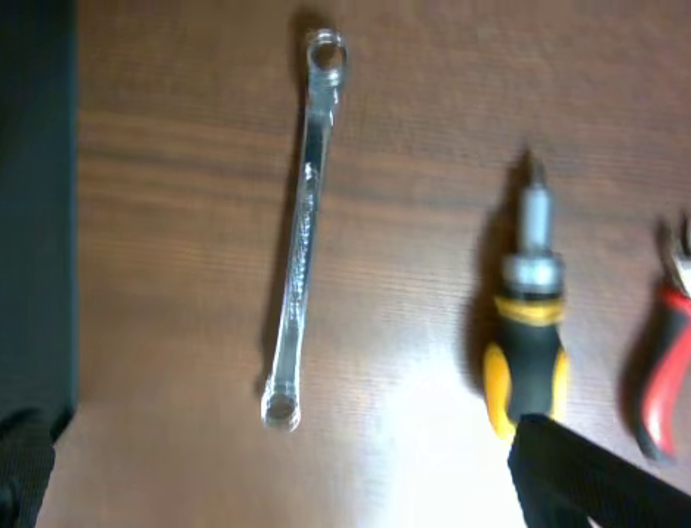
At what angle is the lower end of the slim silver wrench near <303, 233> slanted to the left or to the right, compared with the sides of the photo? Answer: Left by 7°
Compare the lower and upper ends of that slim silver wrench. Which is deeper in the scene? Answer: Lower
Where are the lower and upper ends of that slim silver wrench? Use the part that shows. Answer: <277, 428> and <330, 28>
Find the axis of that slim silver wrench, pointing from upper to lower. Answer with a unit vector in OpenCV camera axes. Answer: [-0.15, 0.94, 0.31]
